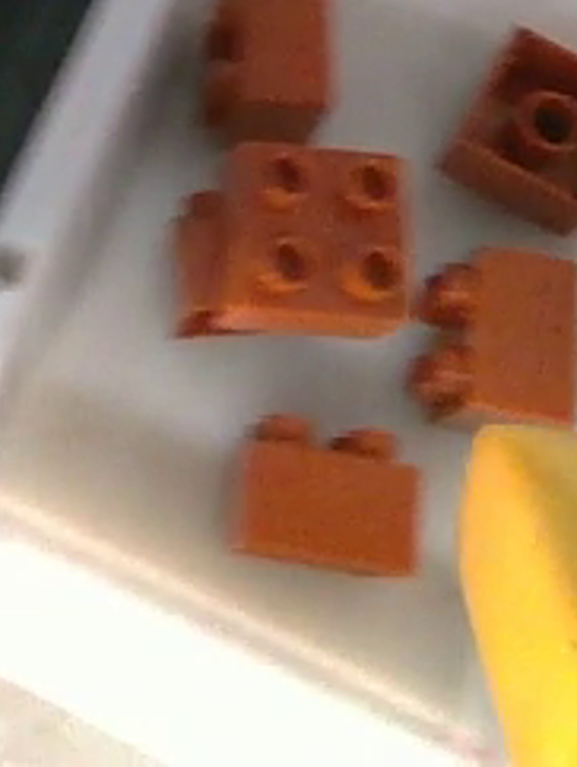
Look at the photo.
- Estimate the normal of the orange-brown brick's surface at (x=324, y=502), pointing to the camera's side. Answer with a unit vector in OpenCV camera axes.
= x=0.14, y=-0.13, z=-0.98
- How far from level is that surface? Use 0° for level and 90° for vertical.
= 2 deg
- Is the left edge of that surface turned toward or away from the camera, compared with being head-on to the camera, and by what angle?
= 9 deg toward the camera
